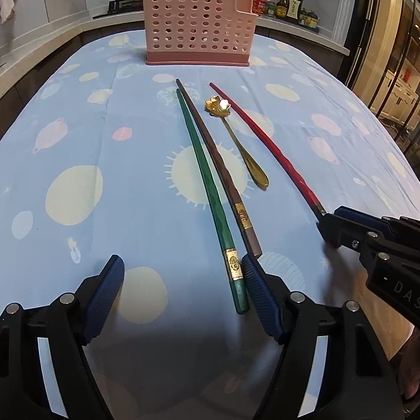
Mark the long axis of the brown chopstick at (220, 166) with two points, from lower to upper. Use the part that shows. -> (257, 257) and (176, 79)
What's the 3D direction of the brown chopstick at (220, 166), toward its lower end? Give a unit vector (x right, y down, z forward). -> x=0.28, y=0.85, z=-0.45
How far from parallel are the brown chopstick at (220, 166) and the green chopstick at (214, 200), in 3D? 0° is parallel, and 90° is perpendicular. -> 3 degrees
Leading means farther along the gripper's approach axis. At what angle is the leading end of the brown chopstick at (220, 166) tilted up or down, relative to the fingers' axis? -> 42 degrees up
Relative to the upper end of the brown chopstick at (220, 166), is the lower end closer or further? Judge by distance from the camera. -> closer
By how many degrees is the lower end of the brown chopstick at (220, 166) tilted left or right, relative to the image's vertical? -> 24 degrees right
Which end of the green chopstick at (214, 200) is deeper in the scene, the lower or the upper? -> the upper end
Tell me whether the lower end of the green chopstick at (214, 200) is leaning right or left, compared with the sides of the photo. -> right
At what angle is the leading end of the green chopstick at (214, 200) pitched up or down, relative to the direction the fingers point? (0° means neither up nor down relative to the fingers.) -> 43 degrees up
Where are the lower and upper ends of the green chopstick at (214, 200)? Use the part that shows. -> (244, 313) and (177, 88)
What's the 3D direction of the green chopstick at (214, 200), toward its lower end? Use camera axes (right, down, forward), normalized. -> x=0.24, y=0.86, z=-0.45
